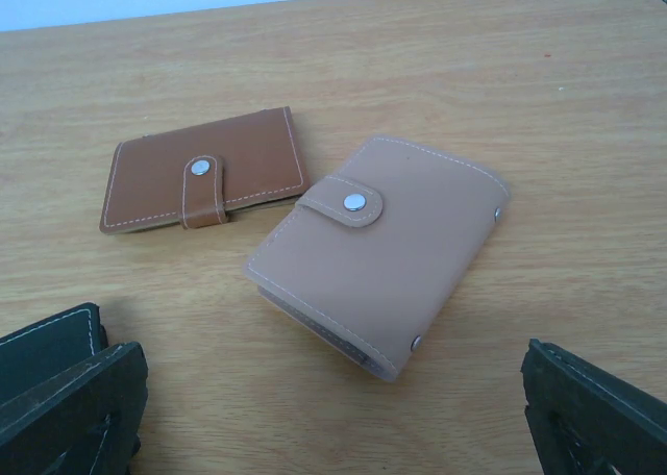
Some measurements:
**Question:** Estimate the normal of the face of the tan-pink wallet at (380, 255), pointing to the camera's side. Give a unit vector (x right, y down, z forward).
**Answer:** x=-0.11, y=-0.61, z=-0.79

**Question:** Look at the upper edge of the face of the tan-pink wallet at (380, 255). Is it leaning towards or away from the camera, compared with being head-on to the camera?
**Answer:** away from the camera

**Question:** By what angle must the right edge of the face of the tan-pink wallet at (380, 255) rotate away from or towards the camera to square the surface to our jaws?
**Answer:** turn it 6 degrees away from the camera

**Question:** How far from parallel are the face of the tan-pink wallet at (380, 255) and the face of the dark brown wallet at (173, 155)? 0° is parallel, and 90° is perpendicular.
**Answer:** 0 degrees

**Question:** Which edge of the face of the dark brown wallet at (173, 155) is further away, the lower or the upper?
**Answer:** the upper edge

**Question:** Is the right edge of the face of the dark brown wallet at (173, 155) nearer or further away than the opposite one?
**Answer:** nearer

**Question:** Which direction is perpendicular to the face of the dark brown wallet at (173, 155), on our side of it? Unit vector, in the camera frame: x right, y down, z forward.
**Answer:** x=-0.11, y=-0.60, z=-0.79

